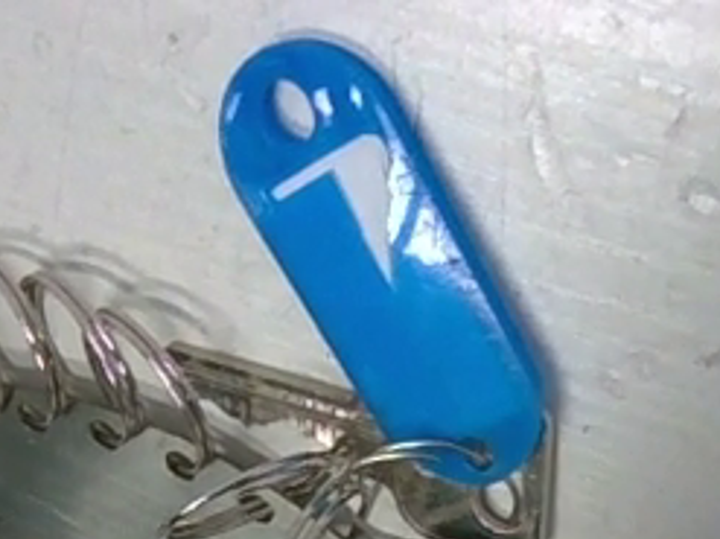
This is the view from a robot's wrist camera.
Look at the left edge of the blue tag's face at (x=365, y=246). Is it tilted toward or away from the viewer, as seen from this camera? Away
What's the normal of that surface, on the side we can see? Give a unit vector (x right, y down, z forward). (-0.48, 0.31, -0.82)
